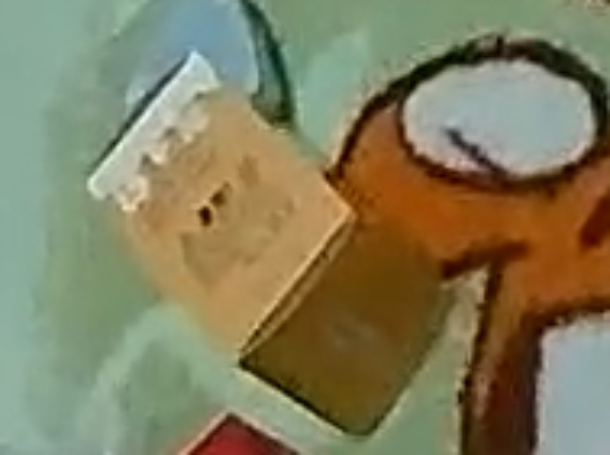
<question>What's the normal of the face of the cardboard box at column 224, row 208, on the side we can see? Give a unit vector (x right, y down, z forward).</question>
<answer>x=-0.57, y=-0.42, z=-0.71</answer>
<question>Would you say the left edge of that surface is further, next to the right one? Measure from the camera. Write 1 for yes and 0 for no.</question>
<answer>1</answer>
